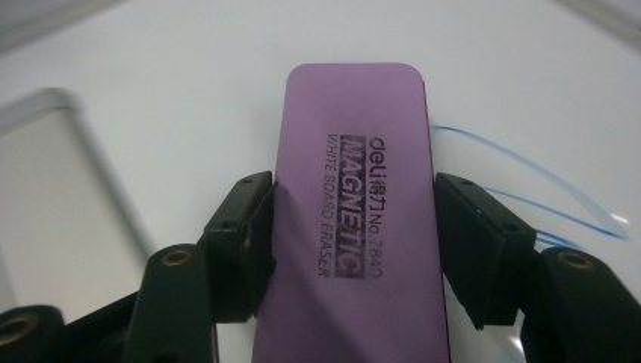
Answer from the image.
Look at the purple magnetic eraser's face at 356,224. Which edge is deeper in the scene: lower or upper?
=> The upper edge.
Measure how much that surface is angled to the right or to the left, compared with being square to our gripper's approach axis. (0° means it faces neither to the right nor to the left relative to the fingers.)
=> To the left by 4 degrees.
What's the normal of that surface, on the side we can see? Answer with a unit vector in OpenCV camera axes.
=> [-0.05, -0.36, -0.93]
